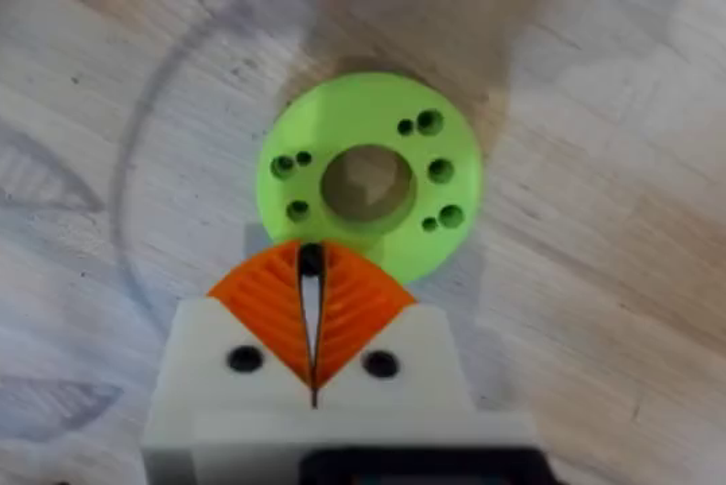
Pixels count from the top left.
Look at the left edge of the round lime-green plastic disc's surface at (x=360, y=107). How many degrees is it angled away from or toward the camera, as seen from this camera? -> 4 deg toward the camera
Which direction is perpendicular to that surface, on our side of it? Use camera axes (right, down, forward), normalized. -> (0.07, 0.37, -0.93)
